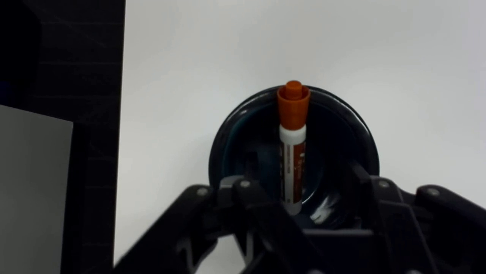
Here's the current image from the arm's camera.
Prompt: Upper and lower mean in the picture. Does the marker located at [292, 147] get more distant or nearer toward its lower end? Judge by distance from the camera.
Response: More distant.

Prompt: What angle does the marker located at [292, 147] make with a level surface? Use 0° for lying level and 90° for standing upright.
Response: 48°.

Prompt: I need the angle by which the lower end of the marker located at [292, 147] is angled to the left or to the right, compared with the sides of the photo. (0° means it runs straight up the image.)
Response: 0°.

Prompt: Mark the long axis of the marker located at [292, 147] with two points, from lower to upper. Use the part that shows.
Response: [292, 215] and [293, 80]

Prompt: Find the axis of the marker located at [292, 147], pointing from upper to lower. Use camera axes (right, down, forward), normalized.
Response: x=0.11, y=0.74, z=0.66

